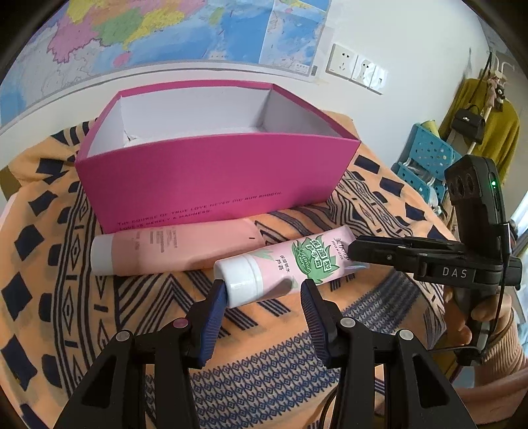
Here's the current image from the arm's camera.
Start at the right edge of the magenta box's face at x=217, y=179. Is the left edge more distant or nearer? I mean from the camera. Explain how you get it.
Normal (right, down, forward): (0.42, 0.72, -0.55)
Result: nearer
